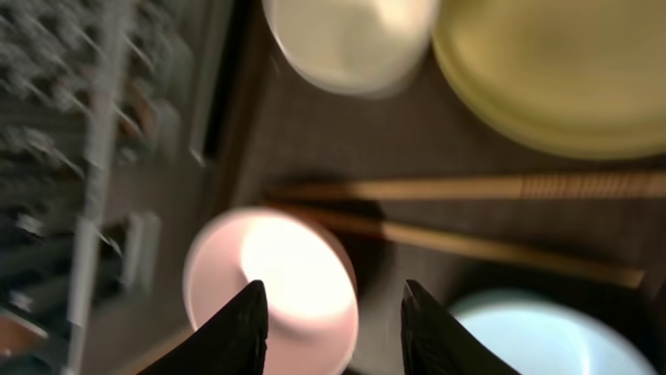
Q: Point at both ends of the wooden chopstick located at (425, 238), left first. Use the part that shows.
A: (264, 205) and (643, 281)
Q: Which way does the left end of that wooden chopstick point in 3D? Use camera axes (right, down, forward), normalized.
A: x=-0.95, y=-0.16, z=0.27
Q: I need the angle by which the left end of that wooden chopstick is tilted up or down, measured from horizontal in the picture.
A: 11° up
